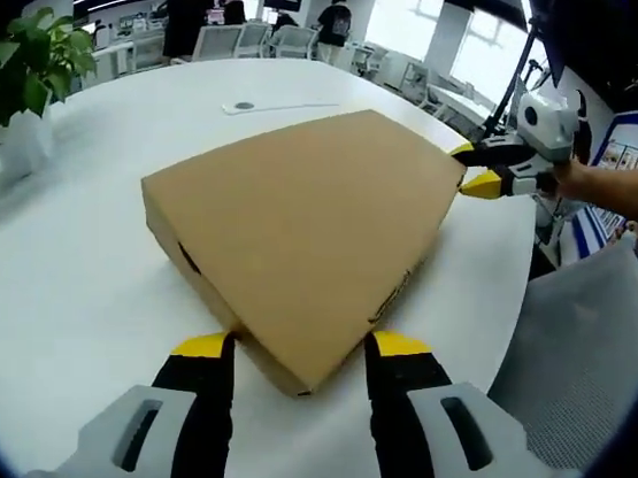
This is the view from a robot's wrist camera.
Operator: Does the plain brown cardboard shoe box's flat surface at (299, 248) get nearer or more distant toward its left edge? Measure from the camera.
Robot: nearer
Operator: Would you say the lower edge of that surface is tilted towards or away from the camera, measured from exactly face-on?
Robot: towards the camera
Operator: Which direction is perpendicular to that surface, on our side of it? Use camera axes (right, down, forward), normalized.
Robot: [0.24, -0.58, -0.77]
